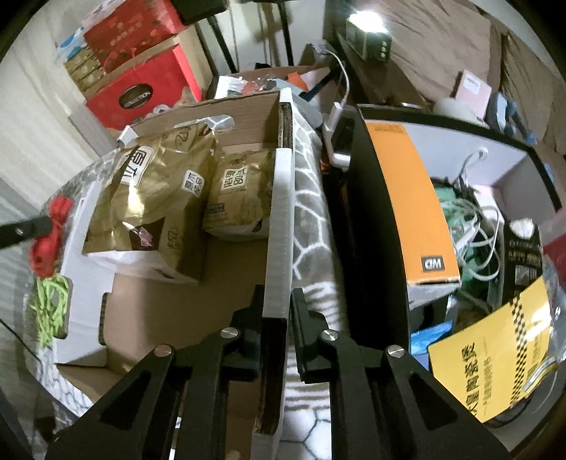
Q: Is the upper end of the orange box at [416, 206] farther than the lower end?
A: yes
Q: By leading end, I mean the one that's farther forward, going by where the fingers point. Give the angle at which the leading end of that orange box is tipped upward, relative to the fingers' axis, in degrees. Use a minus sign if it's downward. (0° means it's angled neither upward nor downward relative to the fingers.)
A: 47
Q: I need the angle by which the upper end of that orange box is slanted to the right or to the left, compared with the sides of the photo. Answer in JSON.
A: {"direction": "left", "degrees": 17}
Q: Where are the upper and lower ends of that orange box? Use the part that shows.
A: [378, 116] and [435, 302]
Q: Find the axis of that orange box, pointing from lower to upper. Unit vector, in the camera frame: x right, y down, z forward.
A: [0.07, -0.87, 0.50]
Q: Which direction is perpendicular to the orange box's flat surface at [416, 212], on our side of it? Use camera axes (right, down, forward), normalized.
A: [-0.10, -0.50, -0.86]
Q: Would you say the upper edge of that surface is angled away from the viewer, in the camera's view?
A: yes
